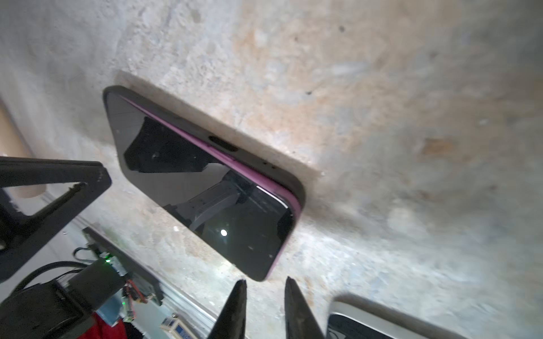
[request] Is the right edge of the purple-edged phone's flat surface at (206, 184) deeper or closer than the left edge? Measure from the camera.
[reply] Closer.
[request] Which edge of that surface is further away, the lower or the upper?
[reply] Lower.
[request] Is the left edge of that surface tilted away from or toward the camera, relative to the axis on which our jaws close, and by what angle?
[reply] 31 degrees away.
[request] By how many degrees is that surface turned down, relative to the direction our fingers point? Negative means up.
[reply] 4
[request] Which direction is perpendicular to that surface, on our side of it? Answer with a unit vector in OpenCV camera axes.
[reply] (-0.46, 0.39, -0.80)
